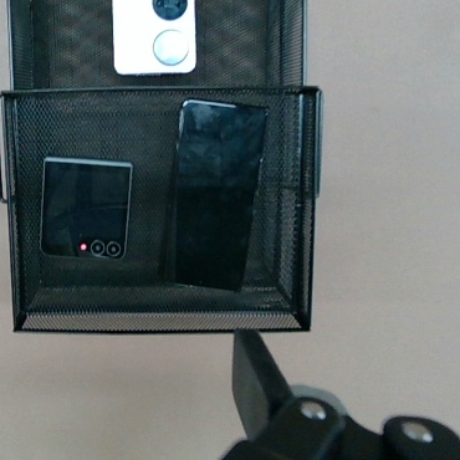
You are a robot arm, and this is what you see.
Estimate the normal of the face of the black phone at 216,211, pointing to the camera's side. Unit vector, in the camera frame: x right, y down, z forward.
x=0.09, y=0.28, z=-0.96
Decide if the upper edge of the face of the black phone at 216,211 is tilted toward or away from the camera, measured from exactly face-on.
toward the camera
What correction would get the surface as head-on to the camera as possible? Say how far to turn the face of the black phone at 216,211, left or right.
turn it 4° left
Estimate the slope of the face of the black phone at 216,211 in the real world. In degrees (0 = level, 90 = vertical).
5°
